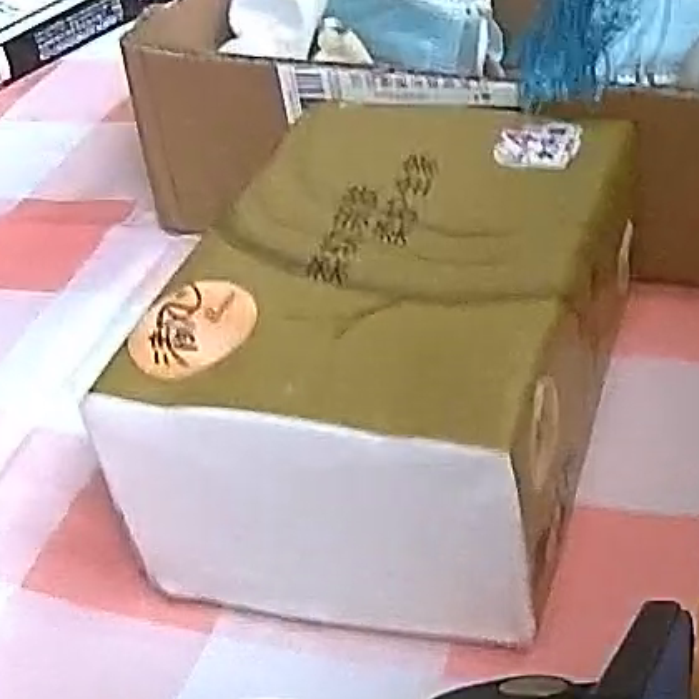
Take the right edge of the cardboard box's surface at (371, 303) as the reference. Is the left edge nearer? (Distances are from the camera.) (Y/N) N
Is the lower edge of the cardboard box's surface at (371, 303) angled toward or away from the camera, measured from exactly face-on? toward the camera
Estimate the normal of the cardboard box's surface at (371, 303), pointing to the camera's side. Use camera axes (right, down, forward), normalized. [-0.14, -0.77, -0.62]
